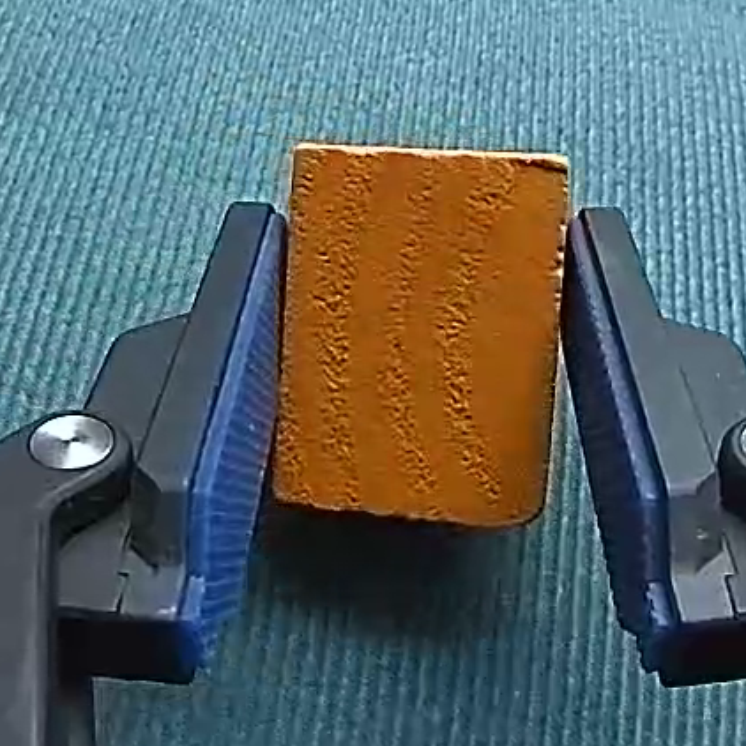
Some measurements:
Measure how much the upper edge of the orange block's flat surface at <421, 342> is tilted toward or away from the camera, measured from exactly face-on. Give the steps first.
Normal (right, down, forward): (-0.10, 0.16, -0.98)
Result: 8° toward
